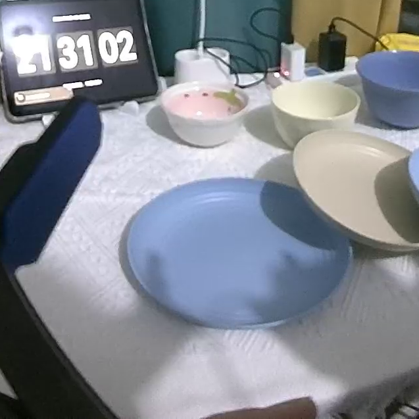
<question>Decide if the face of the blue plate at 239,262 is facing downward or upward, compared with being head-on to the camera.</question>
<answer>upward</answer>
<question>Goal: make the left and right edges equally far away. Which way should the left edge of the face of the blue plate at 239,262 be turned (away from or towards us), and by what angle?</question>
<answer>turn it 2° away from us</answer>
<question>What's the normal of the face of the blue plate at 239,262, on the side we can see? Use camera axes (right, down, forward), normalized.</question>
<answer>x=0.00, y=-0.73, z=-0.68</answer>
